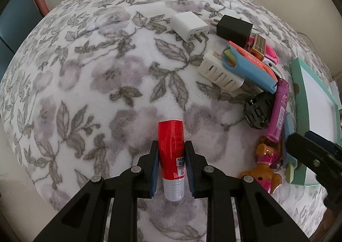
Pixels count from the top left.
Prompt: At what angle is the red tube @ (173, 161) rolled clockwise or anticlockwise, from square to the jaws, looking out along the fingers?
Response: Anticlockwise by 3°.

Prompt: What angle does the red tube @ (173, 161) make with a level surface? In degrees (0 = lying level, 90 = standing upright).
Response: 11°.

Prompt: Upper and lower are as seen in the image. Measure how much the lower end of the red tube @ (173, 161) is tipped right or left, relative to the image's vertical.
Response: Right by 2°.

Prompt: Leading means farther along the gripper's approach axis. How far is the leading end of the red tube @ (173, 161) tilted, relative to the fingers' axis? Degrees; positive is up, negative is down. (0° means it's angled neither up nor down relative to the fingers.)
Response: 69

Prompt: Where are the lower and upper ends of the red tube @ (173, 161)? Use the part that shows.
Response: (174, 201) and (171, 119)

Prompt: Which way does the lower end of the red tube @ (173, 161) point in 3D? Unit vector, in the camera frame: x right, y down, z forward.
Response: (0.04, 1.00, -0.02)

